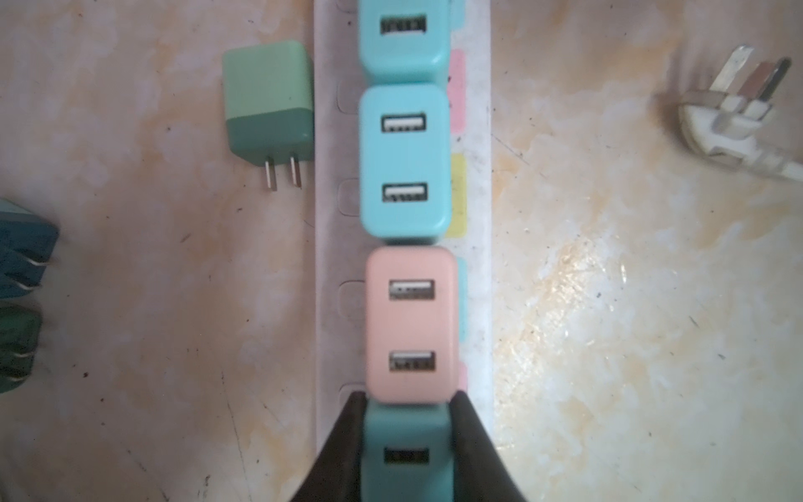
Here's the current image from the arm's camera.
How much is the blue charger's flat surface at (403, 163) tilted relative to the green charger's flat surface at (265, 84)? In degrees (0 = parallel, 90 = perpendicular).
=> 2°
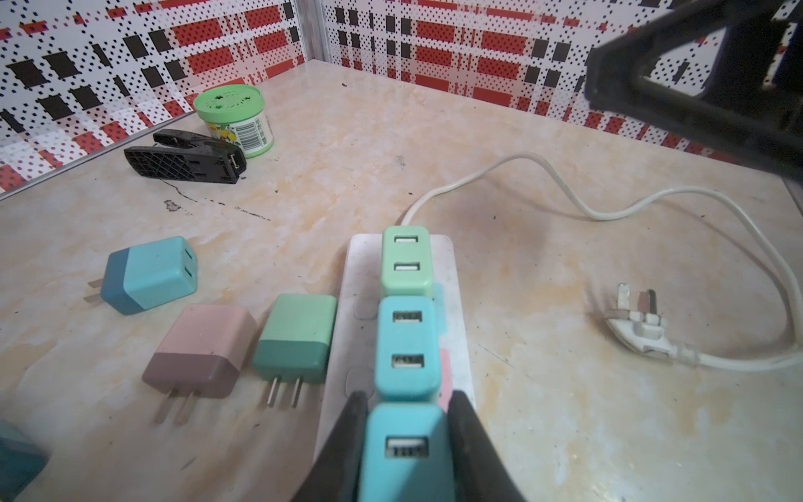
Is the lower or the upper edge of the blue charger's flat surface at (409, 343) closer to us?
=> lower
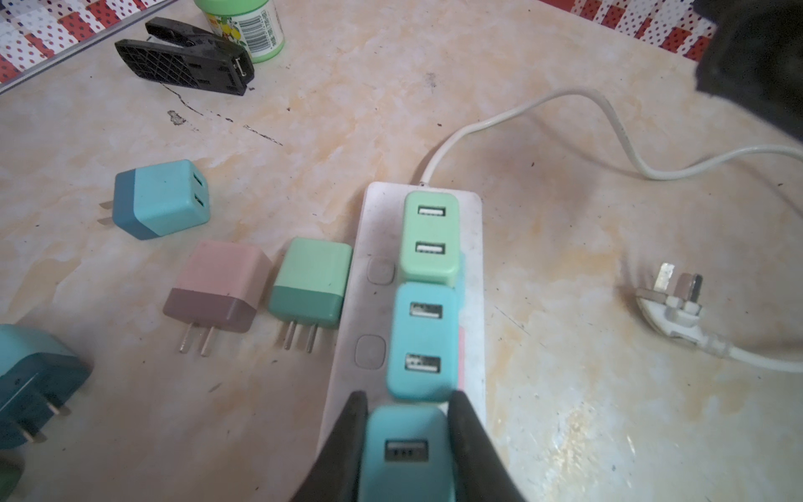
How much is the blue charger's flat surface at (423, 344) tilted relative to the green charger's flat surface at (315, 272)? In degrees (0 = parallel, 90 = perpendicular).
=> 4°
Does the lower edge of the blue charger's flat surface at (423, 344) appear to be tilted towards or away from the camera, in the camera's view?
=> towards
